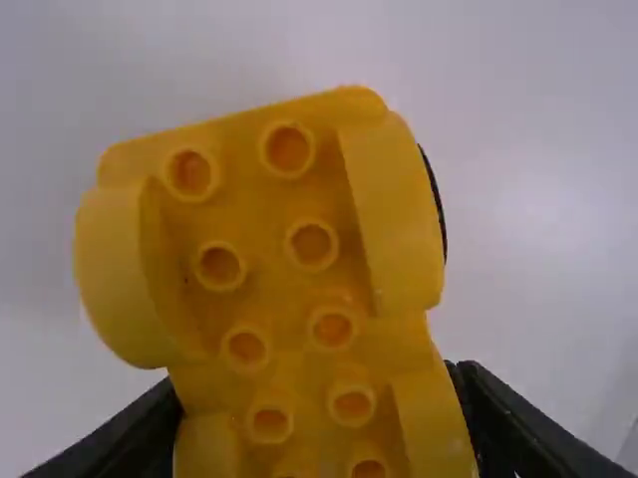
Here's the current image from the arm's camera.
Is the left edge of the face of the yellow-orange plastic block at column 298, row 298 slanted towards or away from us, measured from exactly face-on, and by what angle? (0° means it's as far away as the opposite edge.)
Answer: away by 4 degrees
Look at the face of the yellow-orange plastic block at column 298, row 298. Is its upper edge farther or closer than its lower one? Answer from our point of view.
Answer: closer
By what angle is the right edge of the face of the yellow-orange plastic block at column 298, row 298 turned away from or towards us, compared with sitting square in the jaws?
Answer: away by 1 degree
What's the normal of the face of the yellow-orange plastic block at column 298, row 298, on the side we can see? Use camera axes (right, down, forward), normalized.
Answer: (-0.01, 0.19, -0.98)
